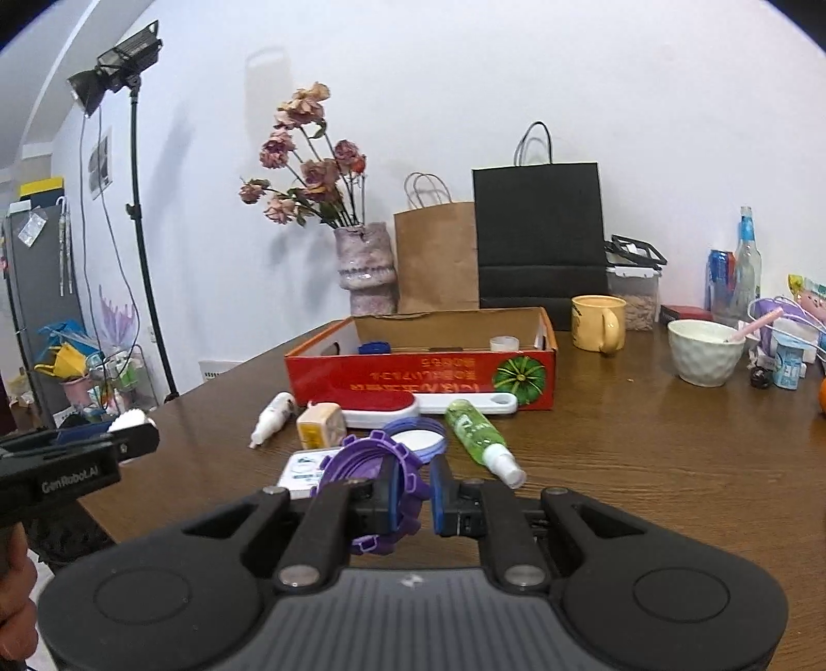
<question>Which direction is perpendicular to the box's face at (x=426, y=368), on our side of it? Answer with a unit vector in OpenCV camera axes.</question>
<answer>(-0.24, 0.29, -0.93)</answer>
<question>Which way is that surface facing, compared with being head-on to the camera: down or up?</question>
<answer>Down</answer>
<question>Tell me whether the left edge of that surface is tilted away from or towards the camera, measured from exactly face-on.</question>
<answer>Away</answer>
